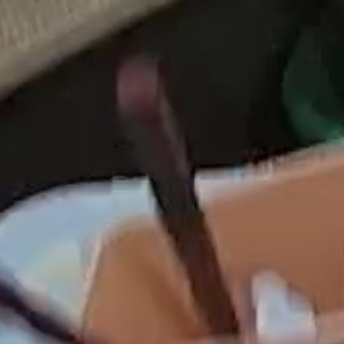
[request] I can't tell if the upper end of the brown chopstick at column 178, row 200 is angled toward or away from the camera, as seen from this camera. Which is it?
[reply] toward the camera
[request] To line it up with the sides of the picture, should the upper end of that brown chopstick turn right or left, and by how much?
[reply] turn it 19 deg right
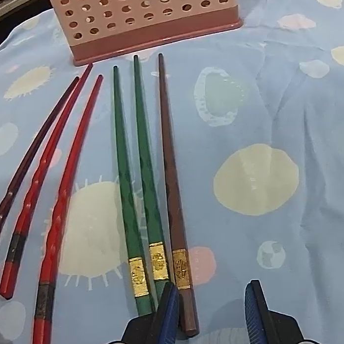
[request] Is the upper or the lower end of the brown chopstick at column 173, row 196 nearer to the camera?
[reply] the lower end
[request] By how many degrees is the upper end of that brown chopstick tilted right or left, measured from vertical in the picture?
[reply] 6 deg left
